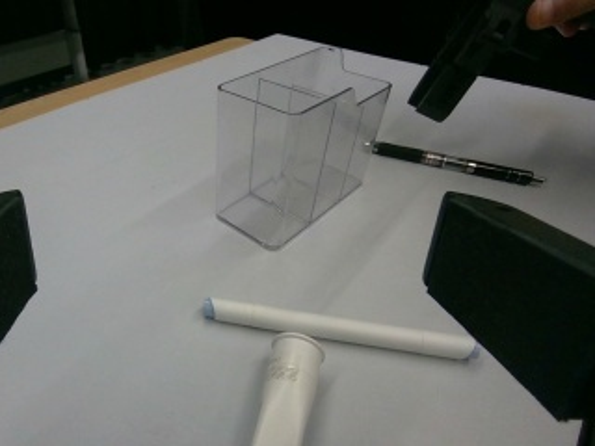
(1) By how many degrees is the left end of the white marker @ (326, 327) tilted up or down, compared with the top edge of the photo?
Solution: Up by 9°.
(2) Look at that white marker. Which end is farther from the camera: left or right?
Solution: The right end.
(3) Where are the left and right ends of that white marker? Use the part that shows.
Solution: (203, 309) and (476, 350)
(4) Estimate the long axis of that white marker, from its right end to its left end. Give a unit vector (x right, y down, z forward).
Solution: (-0.99, -0.12, -0.07)
